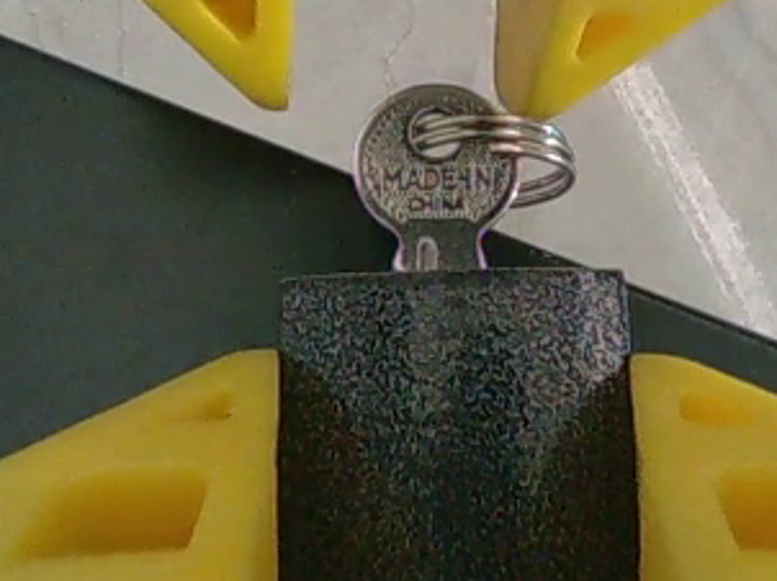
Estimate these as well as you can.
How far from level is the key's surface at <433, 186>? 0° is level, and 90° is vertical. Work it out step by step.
Normal (right, down, forward): x=-0.02, y=-0.22, z=-0.97
Up: x=-0.01, y=-0.24, z=-0.97
Result: 1 degree
